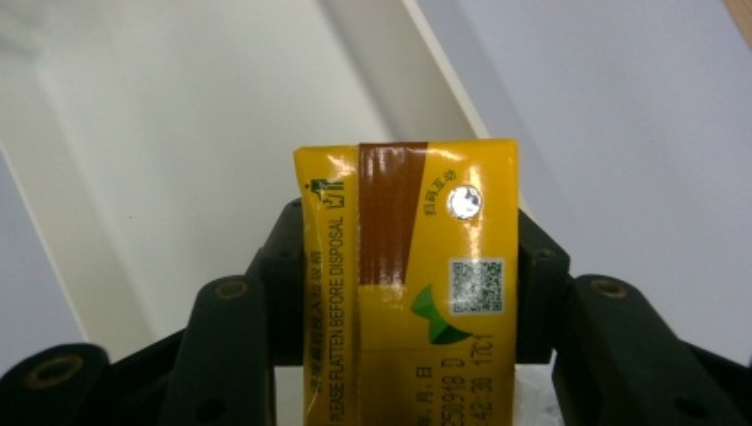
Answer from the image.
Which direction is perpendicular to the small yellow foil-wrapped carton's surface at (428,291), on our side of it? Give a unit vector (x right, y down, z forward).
[0.01, 0.03, -1.00]

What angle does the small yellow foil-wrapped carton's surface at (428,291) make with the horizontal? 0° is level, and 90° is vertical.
6 degrees

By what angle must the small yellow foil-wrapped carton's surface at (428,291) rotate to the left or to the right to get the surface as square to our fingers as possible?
0 degrees

